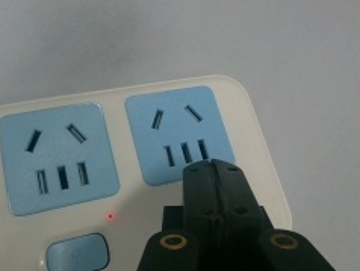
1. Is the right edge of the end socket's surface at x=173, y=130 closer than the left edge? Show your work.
Normal (right, down, forward): (0.20, -0.39, -0.90)
Result: nope
